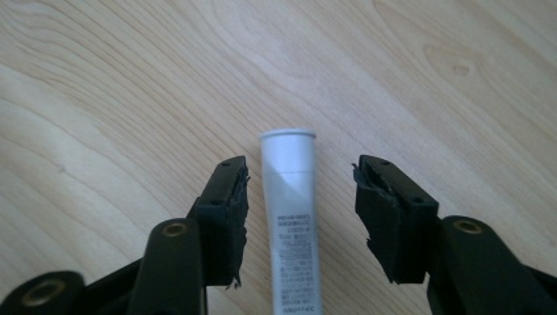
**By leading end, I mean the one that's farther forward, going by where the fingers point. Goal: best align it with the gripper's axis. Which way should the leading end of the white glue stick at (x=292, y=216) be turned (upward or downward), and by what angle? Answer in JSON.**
{"turn": "down", "degrees": 65}

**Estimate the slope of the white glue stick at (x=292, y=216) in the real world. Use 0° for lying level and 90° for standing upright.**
3°

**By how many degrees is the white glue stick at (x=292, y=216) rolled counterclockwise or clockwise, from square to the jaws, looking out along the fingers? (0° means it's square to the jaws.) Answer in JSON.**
{"direction": "CCW", "degrees": 5}

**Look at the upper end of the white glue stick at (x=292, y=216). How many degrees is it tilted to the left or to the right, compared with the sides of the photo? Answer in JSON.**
{"direction": "left", "degrees": 5}

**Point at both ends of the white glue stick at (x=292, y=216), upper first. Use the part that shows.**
(x=285, y=129) and (x=300, y=314)

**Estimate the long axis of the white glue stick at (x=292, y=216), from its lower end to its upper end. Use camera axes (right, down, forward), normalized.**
(-0.08, -0.99, 0.12)

